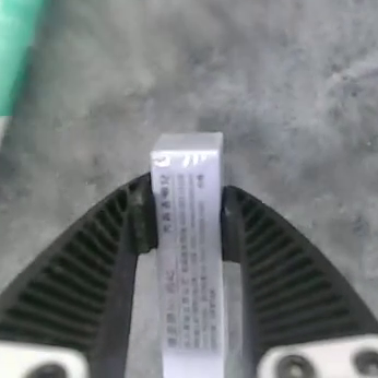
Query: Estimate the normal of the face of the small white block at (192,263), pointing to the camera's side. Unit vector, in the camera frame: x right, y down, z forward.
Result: (-0.15, 0.36, -0.92)
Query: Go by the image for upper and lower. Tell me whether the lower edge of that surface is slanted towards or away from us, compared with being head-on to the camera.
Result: away
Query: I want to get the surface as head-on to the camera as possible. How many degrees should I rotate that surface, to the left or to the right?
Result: turn it right by 9 degrees
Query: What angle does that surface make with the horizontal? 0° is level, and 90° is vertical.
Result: 9 degrees
